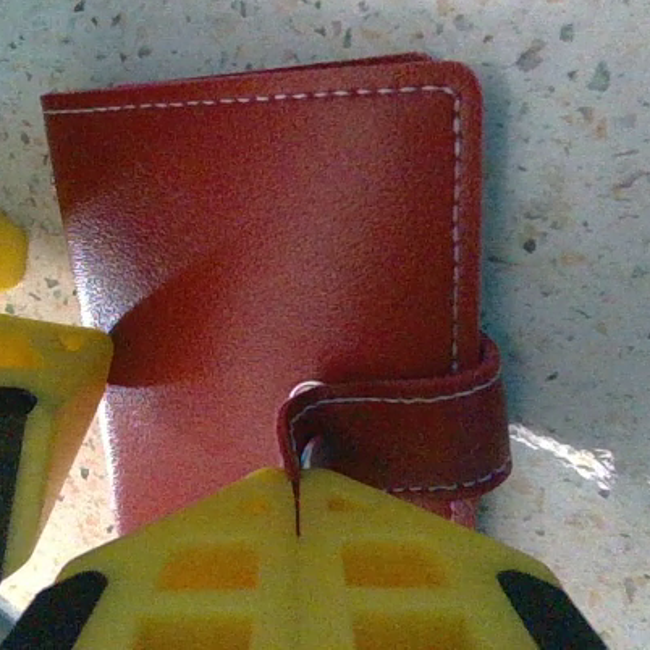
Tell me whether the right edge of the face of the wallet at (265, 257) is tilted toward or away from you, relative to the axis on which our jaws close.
toward me
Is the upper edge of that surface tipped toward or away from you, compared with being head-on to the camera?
toward me
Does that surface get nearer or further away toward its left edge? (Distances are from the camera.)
further away
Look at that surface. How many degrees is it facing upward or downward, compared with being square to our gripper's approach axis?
upward by 9 degrees
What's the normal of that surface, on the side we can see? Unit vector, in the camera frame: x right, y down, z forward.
(-0.35, 0.36, -0.87)
